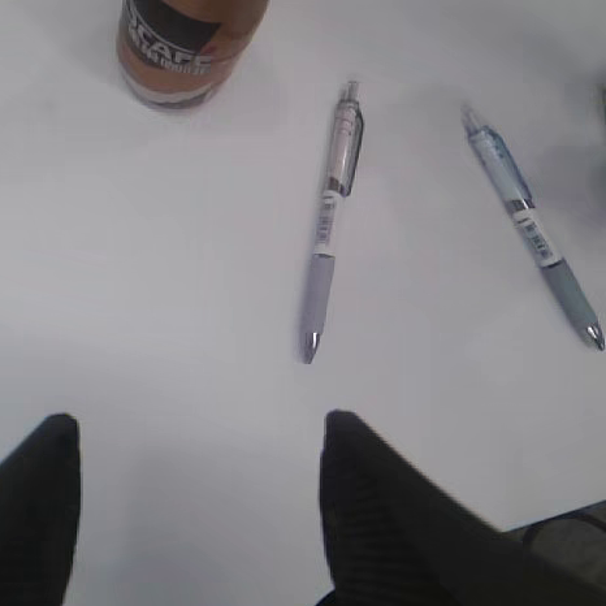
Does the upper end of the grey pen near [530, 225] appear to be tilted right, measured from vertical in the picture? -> Nope.
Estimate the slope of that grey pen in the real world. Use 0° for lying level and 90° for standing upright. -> 1 degree.
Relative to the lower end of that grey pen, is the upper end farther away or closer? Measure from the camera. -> Closer.
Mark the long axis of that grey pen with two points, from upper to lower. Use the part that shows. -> [465, 105] and [599, 351]
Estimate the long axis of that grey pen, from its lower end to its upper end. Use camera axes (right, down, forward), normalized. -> [-0.47, -0.87, -0.12]
